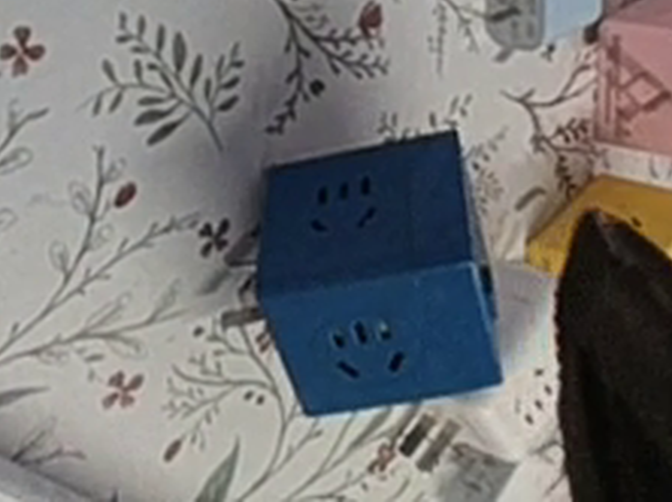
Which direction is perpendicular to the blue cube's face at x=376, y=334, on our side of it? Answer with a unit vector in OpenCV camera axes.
[-0.03, 0.65, -0.76]
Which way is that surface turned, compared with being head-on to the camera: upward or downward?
Down.
